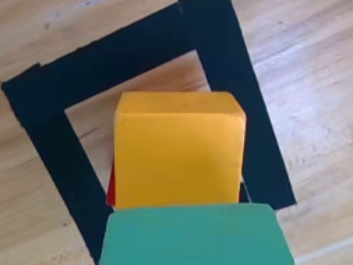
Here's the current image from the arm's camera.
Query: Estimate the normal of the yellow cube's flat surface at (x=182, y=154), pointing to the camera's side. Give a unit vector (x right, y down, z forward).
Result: [0.02, 0.22, -0.98]
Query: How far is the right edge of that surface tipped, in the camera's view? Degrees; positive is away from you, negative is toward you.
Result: 2
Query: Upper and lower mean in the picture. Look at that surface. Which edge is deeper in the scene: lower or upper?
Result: Lower
